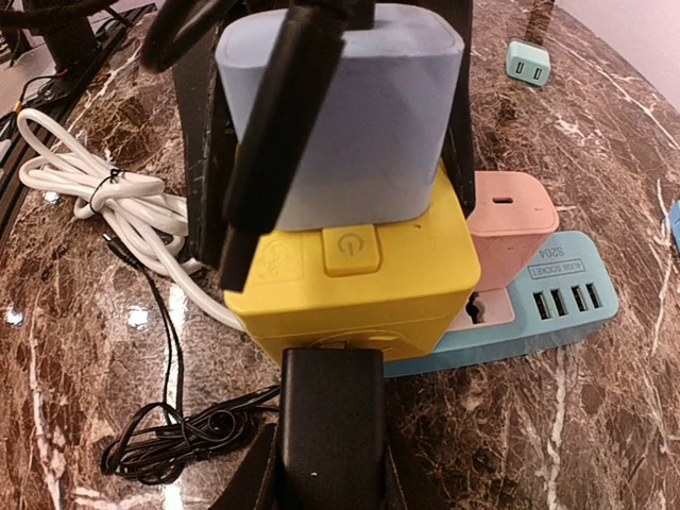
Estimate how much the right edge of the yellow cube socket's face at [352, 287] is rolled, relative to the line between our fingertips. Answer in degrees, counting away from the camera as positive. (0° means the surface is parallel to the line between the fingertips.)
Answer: -2
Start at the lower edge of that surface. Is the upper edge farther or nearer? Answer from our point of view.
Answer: farther
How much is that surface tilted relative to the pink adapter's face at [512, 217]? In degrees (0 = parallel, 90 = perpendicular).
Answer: 5°
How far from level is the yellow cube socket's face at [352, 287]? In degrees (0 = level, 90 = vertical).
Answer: 6°
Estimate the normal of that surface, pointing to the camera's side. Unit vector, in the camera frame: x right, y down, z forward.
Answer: x=-0.02, y=-0.45, z=-0.89
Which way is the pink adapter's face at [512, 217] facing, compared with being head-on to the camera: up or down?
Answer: up
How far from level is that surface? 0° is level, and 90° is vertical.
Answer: 1°
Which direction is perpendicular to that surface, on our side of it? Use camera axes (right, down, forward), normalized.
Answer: x=0.00, y=-0.52, z=-0.85
